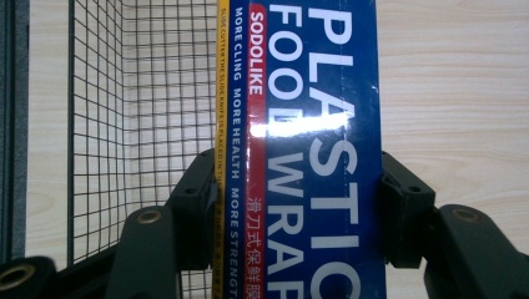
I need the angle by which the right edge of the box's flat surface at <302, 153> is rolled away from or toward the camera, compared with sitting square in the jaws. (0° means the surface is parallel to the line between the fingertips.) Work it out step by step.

Normal (right, down, forward): x=0.12, y=-0.14, z=-0.98
Line between the fingertips: x=1.00, y=0.00, z=0.00
Result: Away by 7 deg

